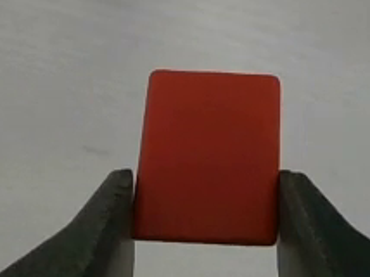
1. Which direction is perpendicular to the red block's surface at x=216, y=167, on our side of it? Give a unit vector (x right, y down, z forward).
(0.05, -0.35, -0.93)
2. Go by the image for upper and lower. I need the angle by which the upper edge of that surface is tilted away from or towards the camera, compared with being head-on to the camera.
18° away from the camera
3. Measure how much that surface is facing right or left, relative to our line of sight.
6° right
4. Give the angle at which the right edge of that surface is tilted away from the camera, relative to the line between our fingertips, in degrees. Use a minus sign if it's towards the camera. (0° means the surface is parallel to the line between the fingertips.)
6
